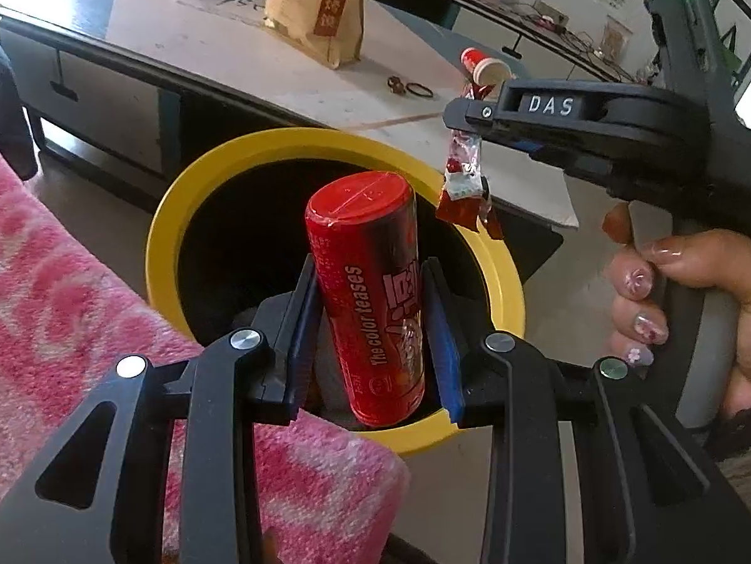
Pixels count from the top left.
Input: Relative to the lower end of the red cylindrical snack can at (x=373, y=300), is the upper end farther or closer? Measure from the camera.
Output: closer
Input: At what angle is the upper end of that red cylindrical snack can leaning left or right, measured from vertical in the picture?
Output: left by 8°
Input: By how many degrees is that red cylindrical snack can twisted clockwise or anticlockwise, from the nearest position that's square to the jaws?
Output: anticlockwise by 7°
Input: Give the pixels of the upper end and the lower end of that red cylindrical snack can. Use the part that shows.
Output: (x=357, y=172) and (x=391, y=425)
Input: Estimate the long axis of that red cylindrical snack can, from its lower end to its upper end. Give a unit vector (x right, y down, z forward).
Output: x=-0.11, y=-0.86, z=-0.49
